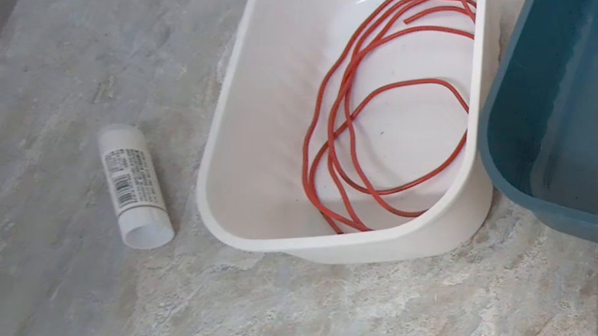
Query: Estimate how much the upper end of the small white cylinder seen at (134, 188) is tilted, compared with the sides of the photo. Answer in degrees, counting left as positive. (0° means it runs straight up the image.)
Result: 17
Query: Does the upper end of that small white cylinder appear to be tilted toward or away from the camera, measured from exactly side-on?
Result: away
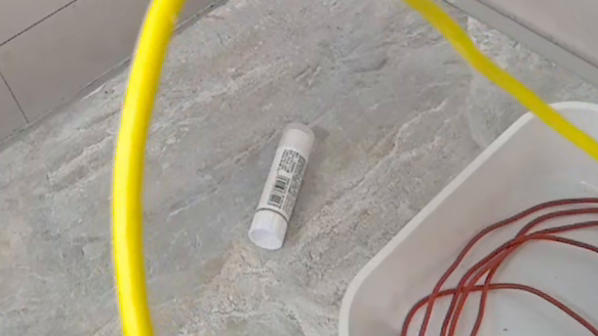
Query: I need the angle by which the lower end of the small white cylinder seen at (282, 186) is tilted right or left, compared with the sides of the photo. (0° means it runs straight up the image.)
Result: 18° left
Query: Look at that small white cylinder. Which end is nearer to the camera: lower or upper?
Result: lower
